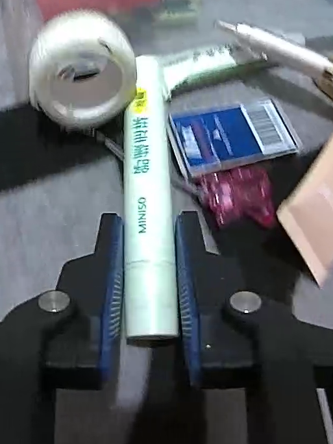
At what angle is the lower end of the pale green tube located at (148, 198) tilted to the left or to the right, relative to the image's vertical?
2° right

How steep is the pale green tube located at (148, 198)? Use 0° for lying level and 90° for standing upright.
3°

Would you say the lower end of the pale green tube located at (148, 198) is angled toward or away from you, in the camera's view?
toward

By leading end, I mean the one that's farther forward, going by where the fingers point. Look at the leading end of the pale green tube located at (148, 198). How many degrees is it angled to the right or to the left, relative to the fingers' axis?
2° left

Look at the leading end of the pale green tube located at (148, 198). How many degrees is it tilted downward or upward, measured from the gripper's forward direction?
34° up

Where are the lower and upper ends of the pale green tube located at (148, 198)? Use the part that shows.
(153, 339) and (144, 56)

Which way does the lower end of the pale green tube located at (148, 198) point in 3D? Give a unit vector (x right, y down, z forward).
x=0.05, y=0.89, z=-0.46

